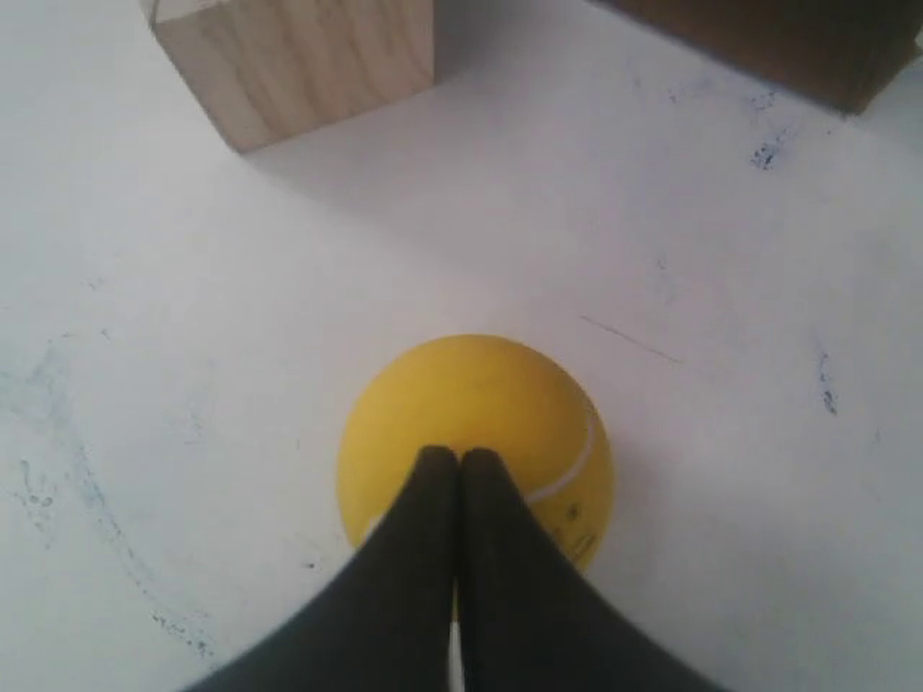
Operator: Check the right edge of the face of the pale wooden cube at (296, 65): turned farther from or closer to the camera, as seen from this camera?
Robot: farther
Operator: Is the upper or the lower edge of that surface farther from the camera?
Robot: lower
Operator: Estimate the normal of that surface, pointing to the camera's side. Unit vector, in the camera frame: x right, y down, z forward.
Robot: [0.39, 0.91, -0.13]
